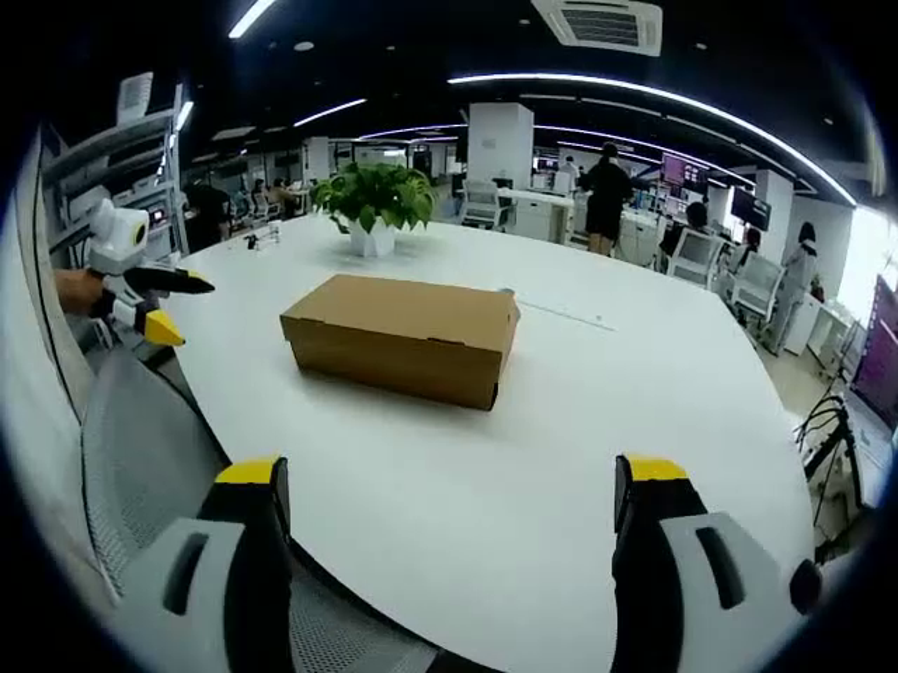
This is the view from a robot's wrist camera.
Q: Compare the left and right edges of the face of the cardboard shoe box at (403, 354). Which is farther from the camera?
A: The left edge
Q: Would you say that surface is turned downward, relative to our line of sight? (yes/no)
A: Yes
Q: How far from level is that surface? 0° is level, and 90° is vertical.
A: 88 degrees
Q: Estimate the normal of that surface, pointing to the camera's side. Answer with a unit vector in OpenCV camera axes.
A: (-0.25, 0.55, -0.80)
